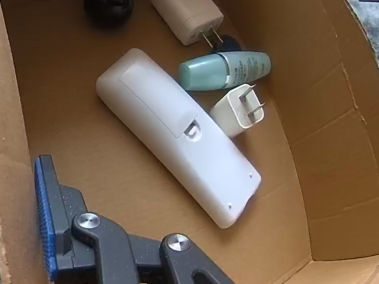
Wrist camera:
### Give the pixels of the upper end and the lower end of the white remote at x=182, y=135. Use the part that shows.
x=110, y=64 and x=246, y=210

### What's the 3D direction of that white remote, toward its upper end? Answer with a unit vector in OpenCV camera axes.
x=-0.69, y=-0.70, z=-0.16

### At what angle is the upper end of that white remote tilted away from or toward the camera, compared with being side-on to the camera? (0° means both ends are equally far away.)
8° toward

